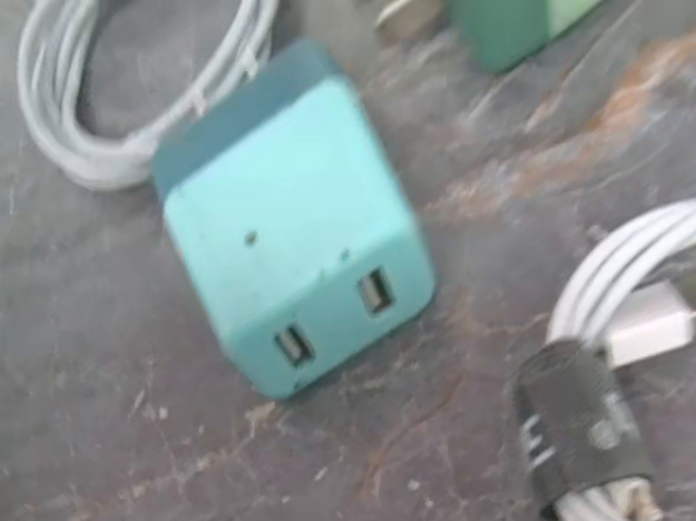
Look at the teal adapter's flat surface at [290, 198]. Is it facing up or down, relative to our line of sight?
Up.
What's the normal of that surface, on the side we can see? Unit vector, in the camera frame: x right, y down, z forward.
[-0.29, -0.54, -0.79]
